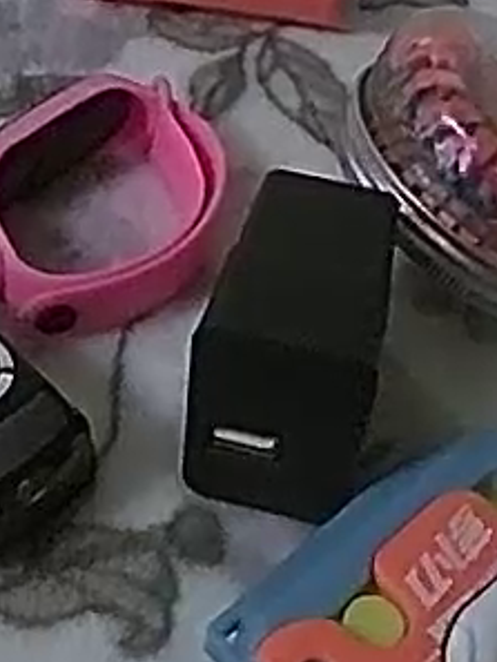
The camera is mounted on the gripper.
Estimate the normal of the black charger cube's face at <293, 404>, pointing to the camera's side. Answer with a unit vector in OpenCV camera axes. [-0.21, 0.63, -0.75]
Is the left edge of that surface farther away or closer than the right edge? farther away
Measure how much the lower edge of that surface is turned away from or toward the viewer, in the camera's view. away by 43°
